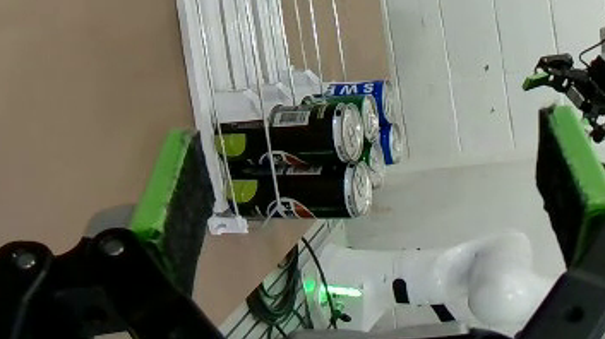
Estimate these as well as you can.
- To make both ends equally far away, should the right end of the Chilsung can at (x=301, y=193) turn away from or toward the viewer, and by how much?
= Turn it away from the viewer by 23 deg.
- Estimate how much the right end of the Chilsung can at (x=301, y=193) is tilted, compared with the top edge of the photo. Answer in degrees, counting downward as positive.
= -4
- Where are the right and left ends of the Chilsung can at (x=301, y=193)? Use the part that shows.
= (x=372, y=187) and (x=230, y=198)
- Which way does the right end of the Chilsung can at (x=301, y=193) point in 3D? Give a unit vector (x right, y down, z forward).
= (0.92, -0.10, -0.38)
